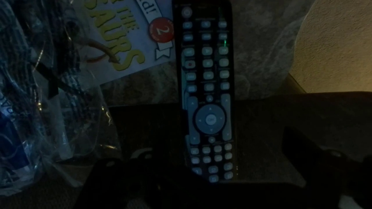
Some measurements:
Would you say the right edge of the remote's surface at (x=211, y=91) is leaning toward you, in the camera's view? No.
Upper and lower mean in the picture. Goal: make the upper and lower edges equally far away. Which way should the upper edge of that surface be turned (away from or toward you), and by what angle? Turn it away from me by 3°.
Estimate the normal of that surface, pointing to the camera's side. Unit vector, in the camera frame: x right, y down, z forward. (0.15, 0.12, -0.98)
